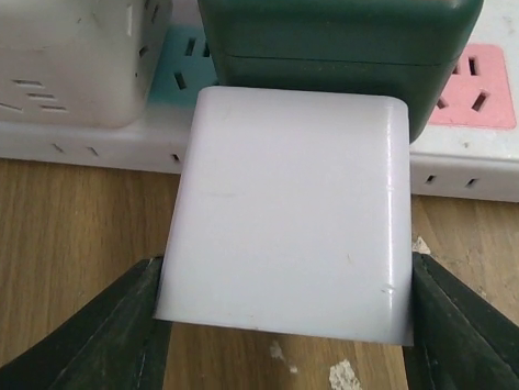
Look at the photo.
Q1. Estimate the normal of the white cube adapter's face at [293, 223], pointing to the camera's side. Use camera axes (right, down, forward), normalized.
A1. x=-0.10, y=-0.27, z=-0.96

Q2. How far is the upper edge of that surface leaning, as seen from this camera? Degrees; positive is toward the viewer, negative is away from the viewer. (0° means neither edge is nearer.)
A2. -12

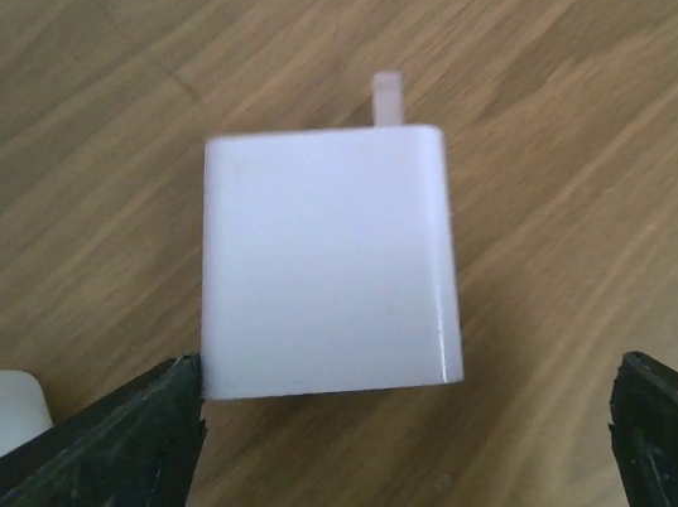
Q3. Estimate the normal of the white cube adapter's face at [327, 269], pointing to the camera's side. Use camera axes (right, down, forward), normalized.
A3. x=-0.09, y=-0.13, z=-0.99

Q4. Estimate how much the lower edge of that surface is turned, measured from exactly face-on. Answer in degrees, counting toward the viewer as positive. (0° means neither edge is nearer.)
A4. 6

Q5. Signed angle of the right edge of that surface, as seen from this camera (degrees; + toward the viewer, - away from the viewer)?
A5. 7

